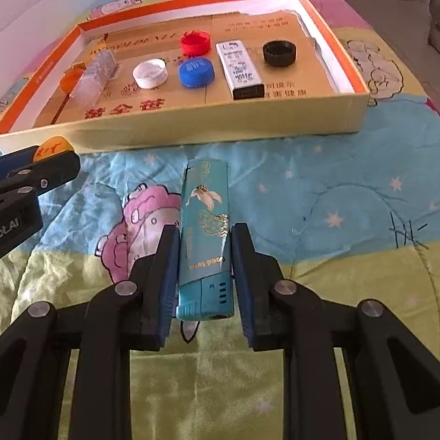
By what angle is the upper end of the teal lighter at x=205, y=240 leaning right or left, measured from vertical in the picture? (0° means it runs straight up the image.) 0 degrees.
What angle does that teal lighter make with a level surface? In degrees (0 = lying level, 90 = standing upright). 1 degree.
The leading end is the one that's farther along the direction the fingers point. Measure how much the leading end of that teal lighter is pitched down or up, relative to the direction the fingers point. 34 degrees up.
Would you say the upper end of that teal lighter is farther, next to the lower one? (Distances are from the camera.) Yes.
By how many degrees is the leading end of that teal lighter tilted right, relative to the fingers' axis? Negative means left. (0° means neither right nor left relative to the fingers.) 0
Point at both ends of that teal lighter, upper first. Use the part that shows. x=205, y=158 and x=205, y=321
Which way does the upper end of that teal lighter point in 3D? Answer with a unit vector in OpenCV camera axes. x=-0.03, y=-0.87, z=0.49
